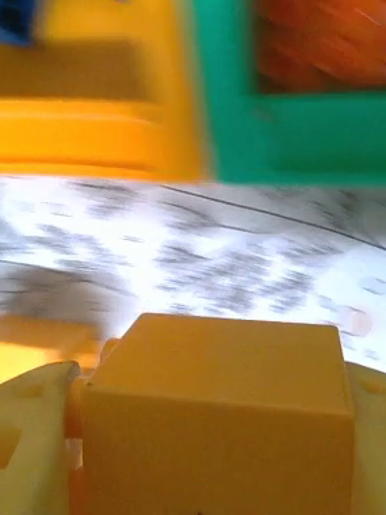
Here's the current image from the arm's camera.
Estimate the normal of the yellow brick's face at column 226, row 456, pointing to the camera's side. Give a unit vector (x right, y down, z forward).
(-0.14, 0.29, -0.95)

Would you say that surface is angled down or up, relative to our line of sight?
down

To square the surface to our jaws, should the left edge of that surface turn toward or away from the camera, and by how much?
turn it 8° toward the camera

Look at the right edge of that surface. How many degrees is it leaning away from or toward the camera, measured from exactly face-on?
6° toward

